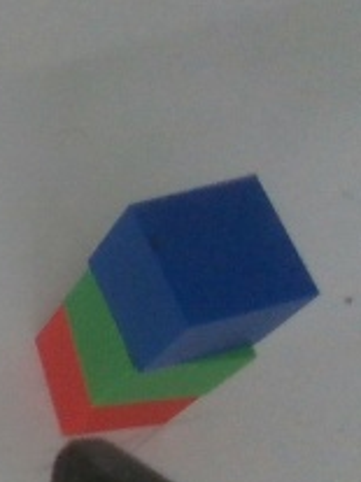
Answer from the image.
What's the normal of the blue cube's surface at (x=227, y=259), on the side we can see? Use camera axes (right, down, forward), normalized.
(0.30, -0.44, -0.84)

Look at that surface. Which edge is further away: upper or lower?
upper

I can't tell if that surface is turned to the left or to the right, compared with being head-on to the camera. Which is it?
right

